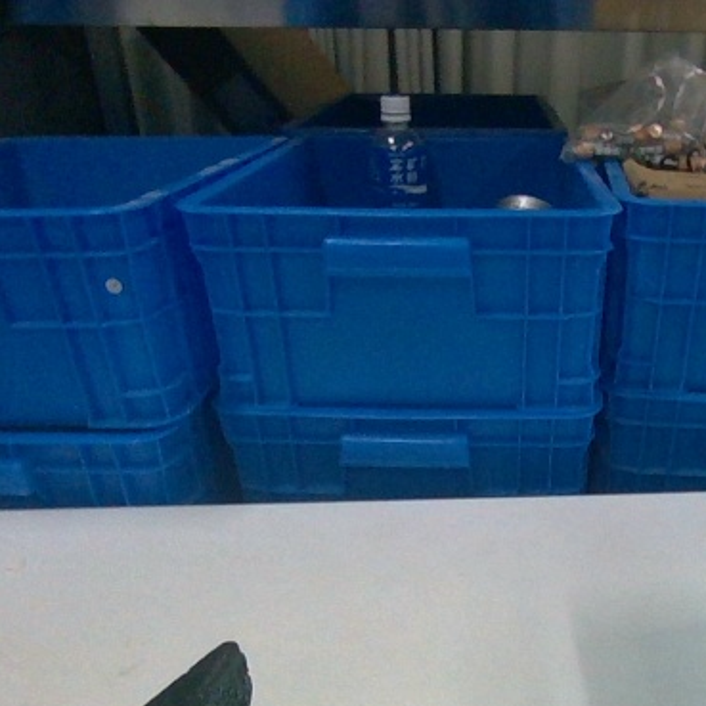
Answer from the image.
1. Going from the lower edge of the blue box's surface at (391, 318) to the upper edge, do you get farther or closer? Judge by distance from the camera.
Closer
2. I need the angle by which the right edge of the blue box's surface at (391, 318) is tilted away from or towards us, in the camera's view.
Towards us by 7 deg
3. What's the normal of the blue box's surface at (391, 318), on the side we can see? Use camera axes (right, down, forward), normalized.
x=-0.15, y=0.41, z=-0.90
